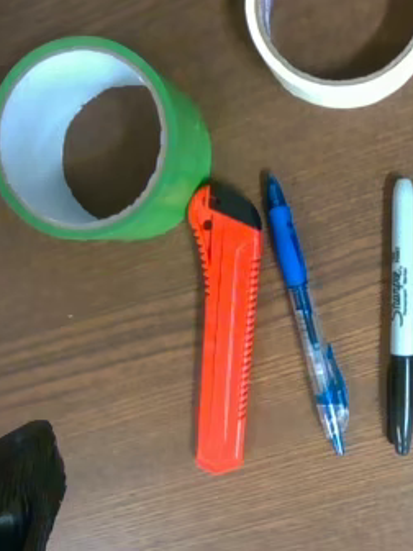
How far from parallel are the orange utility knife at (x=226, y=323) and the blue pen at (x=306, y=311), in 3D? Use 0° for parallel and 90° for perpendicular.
19°
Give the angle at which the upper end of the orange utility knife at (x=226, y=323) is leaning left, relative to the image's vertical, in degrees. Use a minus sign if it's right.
-2
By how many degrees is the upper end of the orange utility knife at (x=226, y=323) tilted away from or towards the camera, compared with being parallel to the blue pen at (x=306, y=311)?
towards by 6°
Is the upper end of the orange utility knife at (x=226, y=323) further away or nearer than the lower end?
nearer
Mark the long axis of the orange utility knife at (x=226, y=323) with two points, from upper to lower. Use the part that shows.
(x=231, y=183) and (x=222, y=473)
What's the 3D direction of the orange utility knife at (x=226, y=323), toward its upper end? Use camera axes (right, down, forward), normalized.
[0.03, -0.99, -0.13]
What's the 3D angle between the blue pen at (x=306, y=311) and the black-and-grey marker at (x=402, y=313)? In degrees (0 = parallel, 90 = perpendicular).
16°
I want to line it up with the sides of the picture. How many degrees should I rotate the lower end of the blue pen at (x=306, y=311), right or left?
turn it left by 16°
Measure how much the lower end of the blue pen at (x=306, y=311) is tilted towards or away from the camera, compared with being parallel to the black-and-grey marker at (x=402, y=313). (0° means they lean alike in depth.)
0°
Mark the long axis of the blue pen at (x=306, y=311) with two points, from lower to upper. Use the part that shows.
(x=346, y=453) and (x=267, y=176)
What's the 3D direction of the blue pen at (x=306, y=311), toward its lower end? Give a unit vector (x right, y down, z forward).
[0.28, 0.96, 0.02]
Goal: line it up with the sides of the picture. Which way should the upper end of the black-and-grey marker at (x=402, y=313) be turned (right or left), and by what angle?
turn it left by 1°
